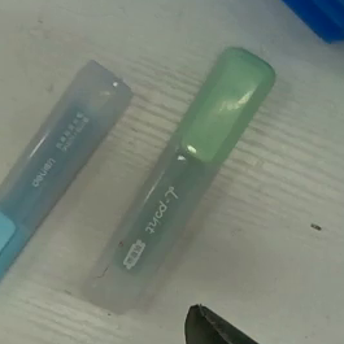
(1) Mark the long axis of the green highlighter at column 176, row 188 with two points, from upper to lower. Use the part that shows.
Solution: column 254, row 54 and column 105, row 309
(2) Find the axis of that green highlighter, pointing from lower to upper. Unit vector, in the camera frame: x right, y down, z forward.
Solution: [0.49, -0.86, -0.11]
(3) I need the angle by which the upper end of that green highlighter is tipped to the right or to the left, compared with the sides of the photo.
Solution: right by 30°
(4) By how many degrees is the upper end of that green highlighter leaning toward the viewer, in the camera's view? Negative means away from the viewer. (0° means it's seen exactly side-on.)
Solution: 8
